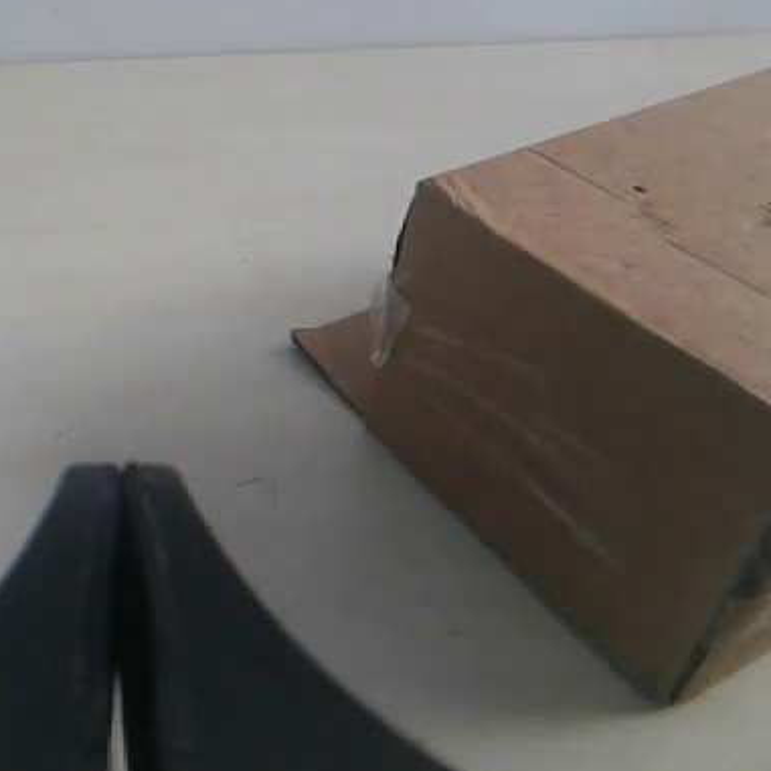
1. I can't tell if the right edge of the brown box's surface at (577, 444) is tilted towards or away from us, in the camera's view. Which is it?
Towards.
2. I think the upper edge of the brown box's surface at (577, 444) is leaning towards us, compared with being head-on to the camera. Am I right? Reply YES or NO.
YES
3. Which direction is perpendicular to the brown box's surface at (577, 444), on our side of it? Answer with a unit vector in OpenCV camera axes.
(-0.72, 0.33, -0.61)
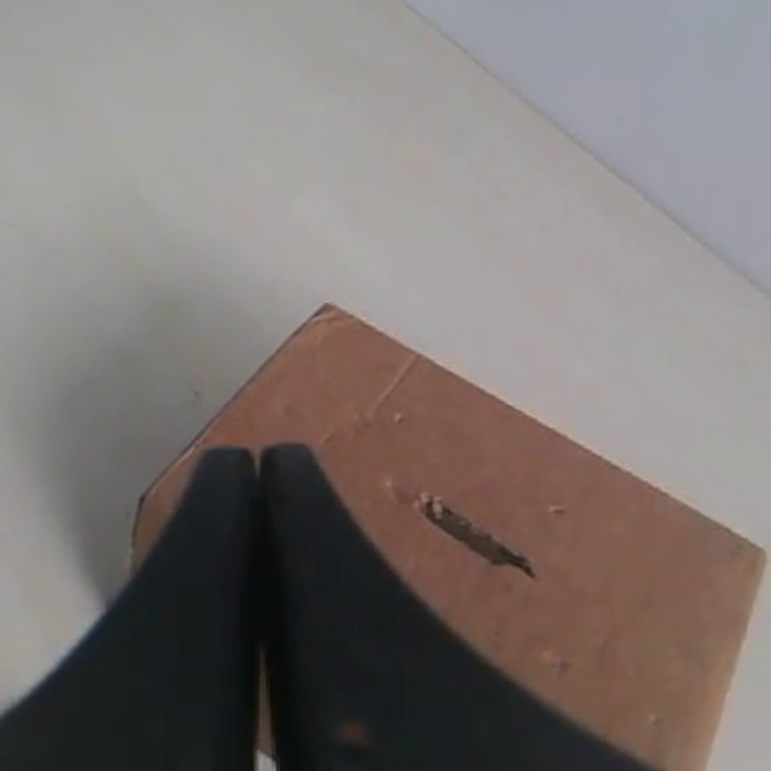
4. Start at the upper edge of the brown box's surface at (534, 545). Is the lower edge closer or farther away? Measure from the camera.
Closer.
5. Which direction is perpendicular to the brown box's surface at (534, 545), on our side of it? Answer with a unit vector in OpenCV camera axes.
(0.22, -0.65, -0.73)
